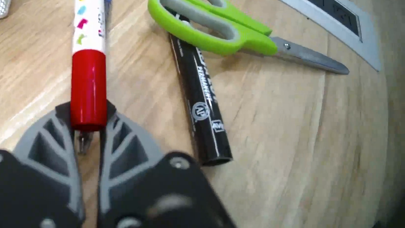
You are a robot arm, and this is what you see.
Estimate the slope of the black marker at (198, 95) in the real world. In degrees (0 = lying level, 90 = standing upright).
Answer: 1°
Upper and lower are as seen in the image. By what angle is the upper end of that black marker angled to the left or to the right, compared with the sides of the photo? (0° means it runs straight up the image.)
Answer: left by 15°
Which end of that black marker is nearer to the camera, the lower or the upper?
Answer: lower
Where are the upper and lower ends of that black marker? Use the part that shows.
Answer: (179, 30) and (216, 165)
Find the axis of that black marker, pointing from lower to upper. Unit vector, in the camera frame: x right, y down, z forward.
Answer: (-0.22, -0.91, 0.35)
